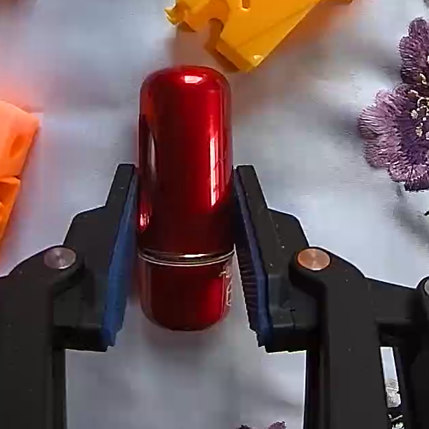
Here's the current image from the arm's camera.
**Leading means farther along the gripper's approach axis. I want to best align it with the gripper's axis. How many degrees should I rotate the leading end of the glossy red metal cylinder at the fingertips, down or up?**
turn it 64 degrees down

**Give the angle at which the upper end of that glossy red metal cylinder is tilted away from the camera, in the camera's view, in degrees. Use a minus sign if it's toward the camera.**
-7

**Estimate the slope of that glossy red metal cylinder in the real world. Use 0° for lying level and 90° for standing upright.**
5 degrees

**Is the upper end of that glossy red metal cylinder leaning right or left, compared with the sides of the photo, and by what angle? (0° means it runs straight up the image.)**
0 degrees

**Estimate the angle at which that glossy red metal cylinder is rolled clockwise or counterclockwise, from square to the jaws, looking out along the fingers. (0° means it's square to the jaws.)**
0 degrees

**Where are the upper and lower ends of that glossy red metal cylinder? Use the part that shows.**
186,65 and 184,331

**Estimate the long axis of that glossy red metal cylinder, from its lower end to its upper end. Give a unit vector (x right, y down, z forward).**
x=0.01, y=-0.99, z=-0.15

